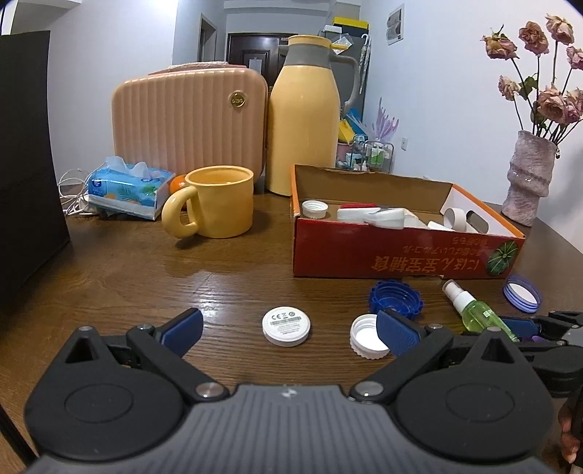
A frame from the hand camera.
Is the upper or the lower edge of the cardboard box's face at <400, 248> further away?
The lower edge.
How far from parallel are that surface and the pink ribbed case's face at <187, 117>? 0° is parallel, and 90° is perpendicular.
4°.
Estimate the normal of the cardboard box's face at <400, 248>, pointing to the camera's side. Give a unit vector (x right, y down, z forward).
x=0.01, y=0.53, z=-0.85
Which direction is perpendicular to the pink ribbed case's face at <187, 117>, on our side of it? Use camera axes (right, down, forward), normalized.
x=0.06, y=0.48, z=-0.87
